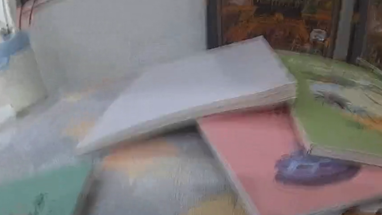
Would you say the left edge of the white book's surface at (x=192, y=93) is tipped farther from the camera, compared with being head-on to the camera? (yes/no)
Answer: yes
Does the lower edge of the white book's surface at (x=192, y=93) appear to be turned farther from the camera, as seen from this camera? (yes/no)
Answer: no
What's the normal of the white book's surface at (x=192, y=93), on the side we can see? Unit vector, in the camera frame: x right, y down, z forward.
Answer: (-0.35, -0.87, -0.34)
